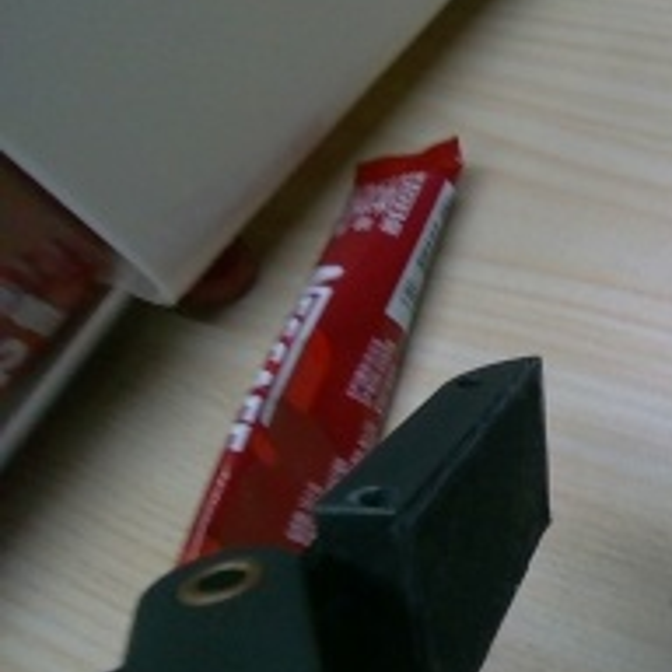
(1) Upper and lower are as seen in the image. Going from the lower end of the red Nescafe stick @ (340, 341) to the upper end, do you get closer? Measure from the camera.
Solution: no
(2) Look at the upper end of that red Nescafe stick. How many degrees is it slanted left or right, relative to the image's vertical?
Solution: right by 24°
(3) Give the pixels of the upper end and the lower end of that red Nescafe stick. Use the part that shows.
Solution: (434, 130) and (237, 574)
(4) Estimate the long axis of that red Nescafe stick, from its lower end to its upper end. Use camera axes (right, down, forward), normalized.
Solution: (0.31, -0.78, 0.54)
